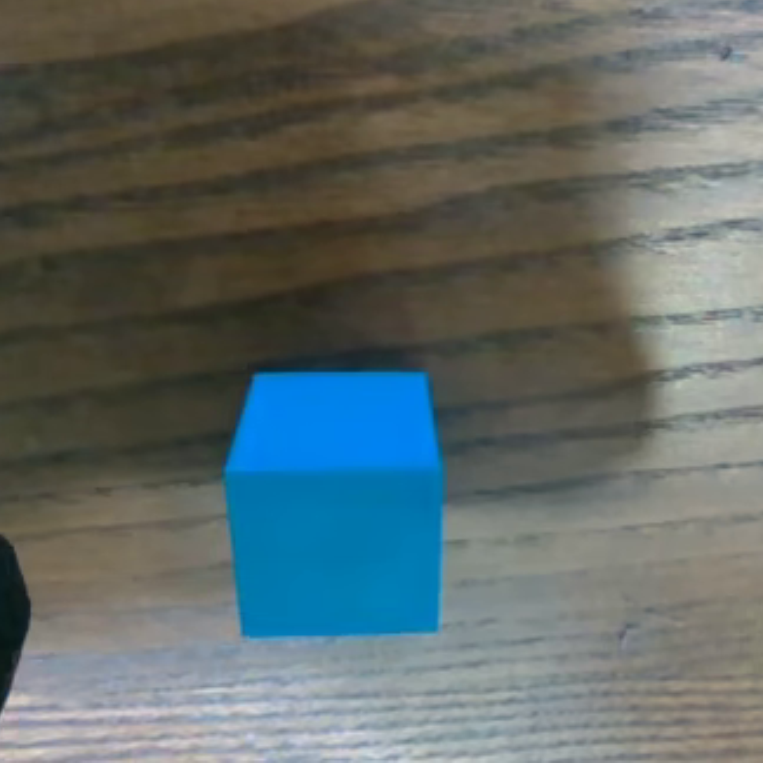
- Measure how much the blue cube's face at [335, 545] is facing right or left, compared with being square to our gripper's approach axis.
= right by 4°
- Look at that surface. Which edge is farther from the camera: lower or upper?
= lower
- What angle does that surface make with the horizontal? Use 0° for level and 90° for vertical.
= 4°
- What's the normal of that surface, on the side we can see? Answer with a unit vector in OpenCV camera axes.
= x=0.03, y=0.36, z=-0.93
